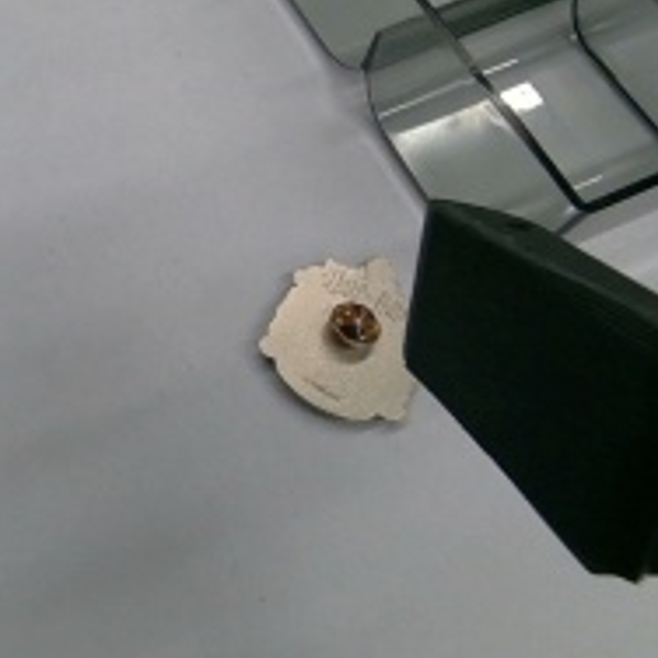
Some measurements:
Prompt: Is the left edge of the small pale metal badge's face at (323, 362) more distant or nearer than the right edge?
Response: nearer

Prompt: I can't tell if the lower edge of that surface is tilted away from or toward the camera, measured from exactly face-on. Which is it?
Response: toward the camera

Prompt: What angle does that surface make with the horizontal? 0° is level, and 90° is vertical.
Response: 5°

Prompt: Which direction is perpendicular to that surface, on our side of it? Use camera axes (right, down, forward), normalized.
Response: (0.26, -0.32, -0.91)

